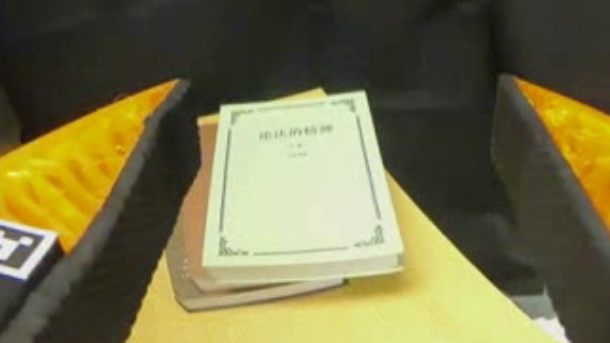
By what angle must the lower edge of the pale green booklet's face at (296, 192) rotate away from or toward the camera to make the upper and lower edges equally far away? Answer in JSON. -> {"turn": "away", "degrees": 38}
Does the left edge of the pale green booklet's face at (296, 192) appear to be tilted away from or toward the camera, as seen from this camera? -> away
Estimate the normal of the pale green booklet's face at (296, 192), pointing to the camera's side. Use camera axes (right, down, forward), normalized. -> (-0.22, -0.63, -0.75)
